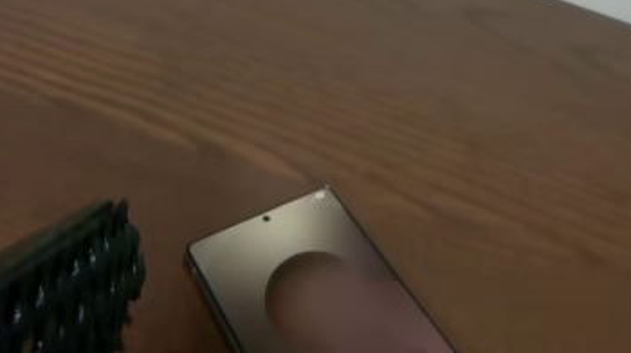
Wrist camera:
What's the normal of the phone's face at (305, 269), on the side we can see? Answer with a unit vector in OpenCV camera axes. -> x=0.19, y=-0.60, z=-0.78
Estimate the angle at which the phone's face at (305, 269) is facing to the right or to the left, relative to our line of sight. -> 12° to the right
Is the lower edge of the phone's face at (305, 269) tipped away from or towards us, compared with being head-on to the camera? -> Towards us
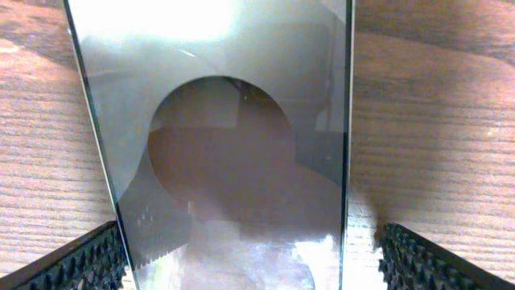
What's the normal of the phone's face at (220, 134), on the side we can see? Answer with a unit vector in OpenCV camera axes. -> x=-0.02, y=0.30, z=-0.95
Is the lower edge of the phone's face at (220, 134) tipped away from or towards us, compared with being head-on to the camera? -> Away from us
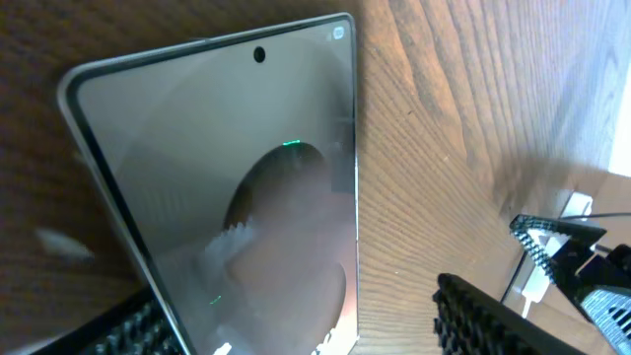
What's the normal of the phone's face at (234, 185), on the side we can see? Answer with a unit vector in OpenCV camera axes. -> x=0.66, y=0.32, z=-0.68
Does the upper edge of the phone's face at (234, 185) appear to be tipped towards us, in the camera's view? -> Yes
